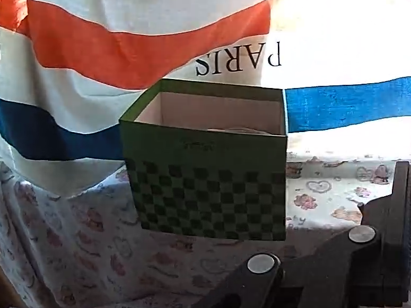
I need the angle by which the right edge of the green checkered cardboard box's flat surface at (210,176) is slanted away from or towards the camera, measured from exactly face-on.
towards the camera by 12 degrees

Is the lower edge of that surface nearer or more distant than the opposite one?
more distant

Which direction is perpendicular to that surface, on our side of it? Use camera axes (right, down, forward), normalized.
(-0.19, 0.51, -0.84)

